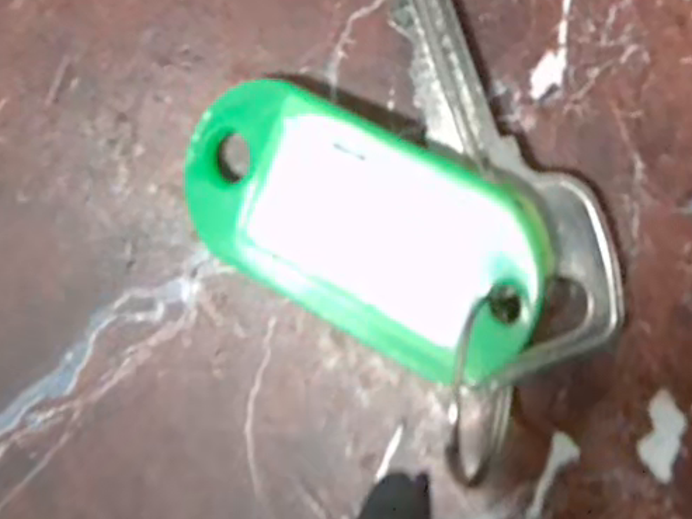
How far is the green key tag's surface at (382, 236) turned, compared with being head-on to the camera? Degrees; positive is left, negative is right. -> 24
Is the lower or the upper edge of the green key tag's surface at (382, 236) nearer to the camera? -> upper
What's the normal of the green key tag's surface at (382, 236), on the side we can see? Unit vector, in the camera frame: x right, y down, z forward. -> [-0.44, 0.16, -0.88]
